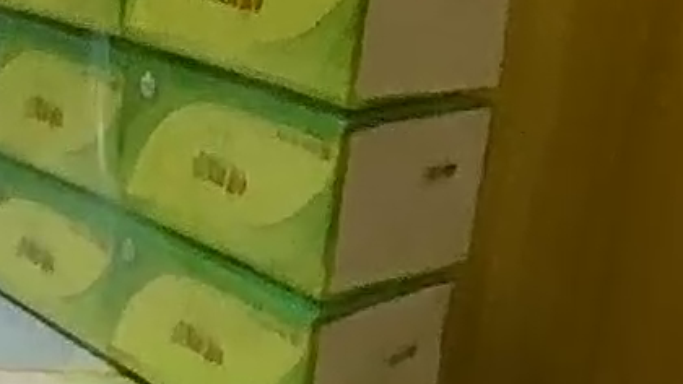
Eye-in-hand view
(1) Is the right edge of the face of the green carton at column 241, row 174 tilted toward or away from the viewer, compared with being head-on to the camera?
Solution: toward
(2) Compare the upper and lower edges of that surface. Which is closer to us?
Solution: upper
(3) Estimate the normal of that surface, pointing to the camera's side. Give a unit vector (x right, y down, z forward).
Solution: x=-0.68, y=0.14, z=-0.72
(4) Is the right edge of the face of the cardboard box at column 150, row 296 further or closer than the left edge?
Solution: closer
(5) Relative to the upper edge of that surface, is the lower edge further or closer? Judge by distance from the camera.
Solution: further
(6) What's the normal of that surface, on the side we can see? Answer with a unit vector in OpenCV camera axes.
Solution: x=-0.67, y=0.11, z=-0.73
